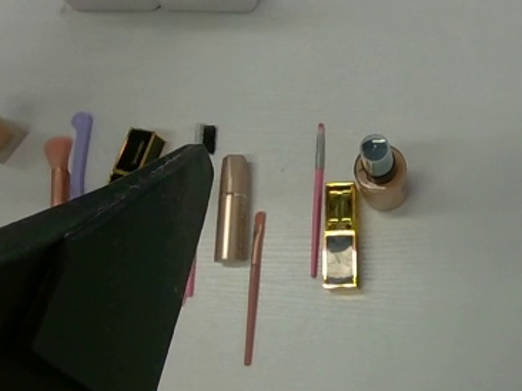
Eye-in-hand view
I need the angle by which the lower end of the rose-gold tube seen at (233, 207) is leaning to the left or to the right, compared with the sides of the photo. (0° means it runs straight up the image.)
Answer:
to the left by 4 degrees
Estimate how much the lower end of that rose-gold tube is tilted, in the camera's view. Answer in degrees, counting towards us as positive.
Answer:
11
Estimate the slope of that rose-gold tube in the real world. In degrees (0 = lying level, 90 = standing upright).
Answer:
2 degrees
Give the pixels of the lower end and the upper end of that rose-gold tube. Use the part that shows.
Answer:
(229, 261) and (236, 154)
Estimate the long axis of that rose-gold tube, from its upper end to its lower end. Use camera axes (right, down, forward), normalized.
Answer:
[-0.03, 0.98, -0.21]
